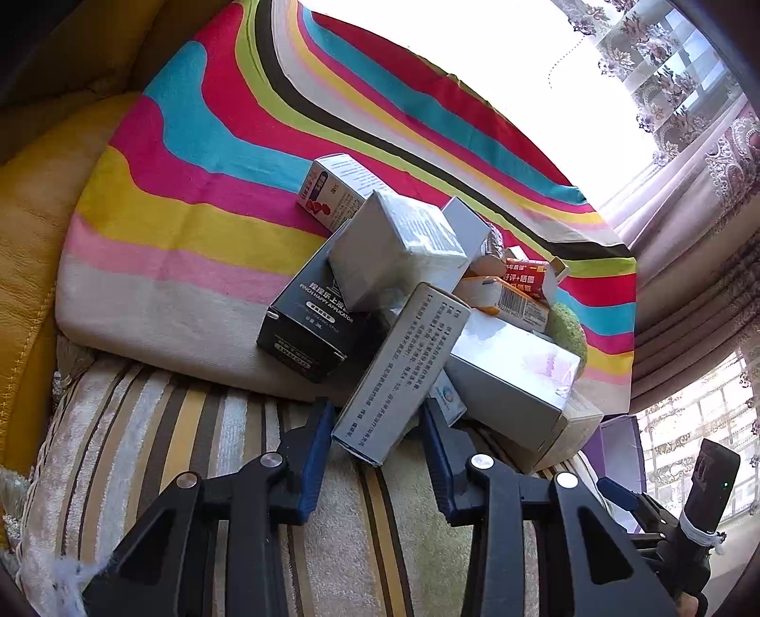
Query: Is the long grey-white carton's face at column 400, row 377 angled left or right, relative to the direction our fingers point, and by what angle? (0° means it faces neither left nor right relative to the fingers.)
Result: 8° left
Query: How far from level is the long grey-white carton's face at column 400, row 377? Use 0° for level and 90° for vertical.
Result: 44°
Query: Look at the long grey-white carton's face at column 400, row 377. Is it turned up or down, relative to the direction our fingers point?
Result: Up
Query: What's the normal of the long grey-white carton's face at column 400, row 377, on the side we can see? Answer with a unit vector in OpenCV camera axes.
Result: (-0.10, -0.14, -0.98)
